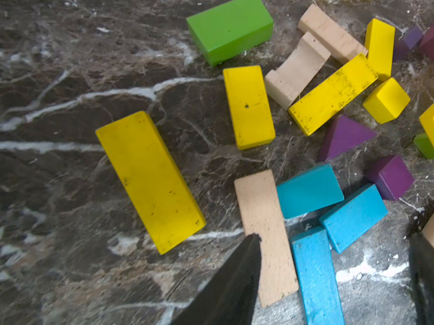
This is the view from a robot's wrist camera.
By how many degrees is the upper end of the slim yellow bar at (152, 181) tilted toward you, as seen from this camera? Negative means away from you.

-8

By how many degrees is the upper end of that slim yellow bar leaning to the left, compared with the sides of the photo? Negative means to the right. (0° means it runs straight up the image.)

26

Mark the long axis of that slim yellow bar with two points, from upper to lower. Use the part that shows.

(120, 118) and (182, 241)

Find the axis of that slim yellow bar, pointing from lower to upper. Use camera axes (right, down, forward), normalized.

(-0.46, -0.88, 0.08)

